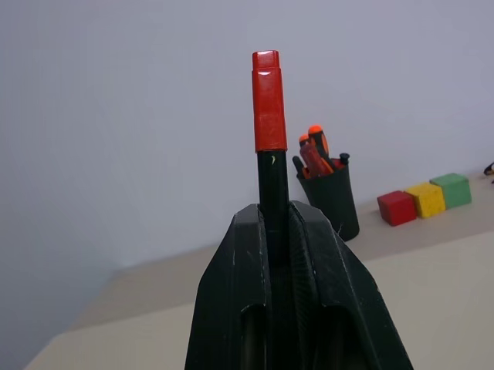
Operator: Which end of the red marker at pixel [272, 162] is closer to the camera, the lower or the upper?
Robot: Lower.
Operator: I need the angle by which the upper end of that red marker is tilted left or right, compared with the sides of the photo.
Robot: Left by 3 deg.
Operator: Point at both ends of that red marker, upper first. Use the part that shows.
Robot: [265, 51] and [278, 268]
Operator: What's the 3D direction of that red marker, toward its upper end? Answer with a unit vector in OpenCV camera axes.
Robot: (-0.04, -0.99, 0.16)
